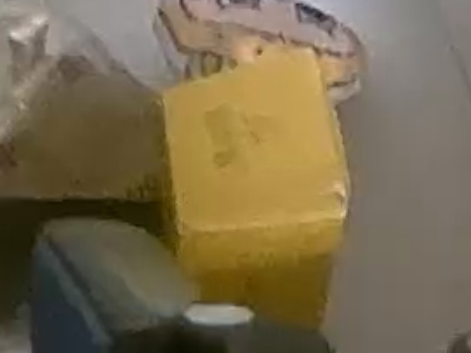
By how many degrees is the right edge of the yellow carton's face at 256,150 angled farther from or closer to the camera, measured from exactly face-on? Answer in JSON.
{"direction": "closer", "degrees": 7}
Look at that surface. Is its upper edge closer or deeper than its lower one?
Deeper.
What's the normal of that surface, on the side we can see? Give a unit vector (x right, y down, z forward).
(-0.12, -0.45, -0.89)
